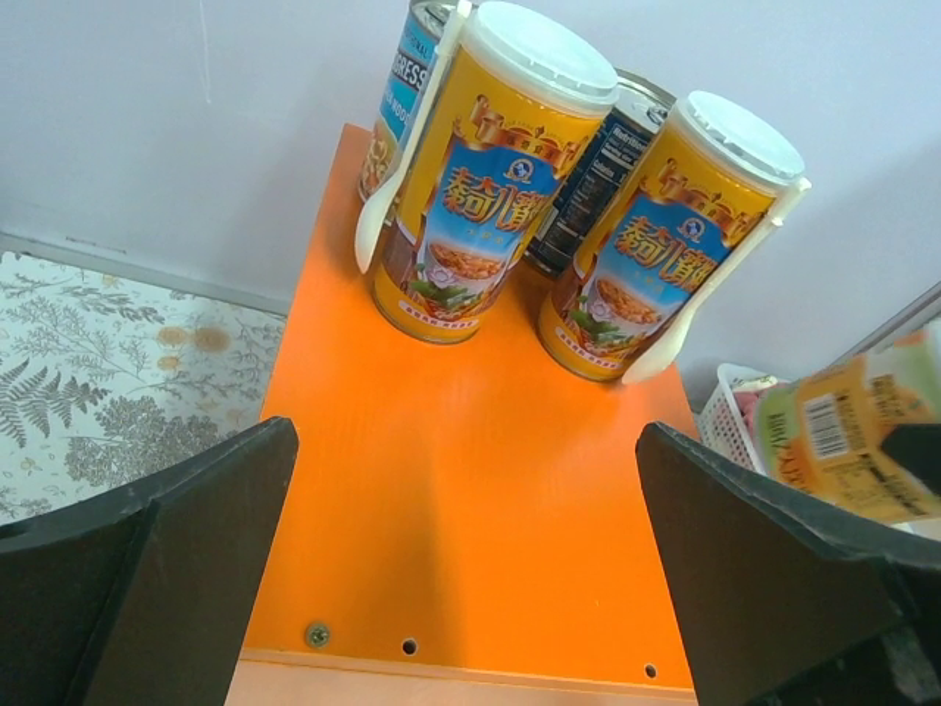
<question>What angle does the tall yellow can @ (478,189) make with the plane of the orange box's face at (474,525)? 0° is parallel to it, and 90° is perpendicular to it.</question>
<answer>90°</answer>
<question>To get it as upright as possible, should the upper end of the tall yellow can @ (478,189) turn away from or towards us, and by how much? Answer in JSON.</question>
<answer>{"turn": "none", "degrees": 0}</answer>
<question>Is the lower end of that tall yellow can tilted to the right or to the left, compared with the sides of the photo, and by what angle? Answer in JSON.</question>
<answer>{"direction": "left", "degrees": 25}</answer>
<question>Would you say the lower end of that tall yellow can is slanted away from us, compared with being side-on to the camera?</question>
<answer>yes</answer>
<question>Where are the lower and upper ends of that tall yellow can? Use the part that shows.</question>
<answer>(409,333) and (557,23)</answer>
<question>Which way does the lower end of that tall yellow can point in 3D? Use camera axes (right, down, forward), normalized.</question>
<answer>x=-0.38, y=0.64, z=0.67</answer>
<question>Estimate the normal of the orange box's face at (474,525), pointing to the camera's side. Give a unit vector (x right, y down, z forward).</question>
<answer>x=0.38, y=-0.63, z=-0.67</answer>
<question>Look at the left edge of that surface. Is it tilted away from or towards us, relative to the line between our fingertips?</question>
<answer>towards</answer>
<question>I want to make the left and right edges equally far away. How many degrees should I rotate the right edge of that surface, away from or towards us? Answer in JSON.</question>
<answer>{"turn": "towards", "degrees": 25}</answer>
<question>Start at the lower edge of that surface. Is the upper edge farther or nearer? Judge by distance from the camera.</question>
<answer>farther</answer>
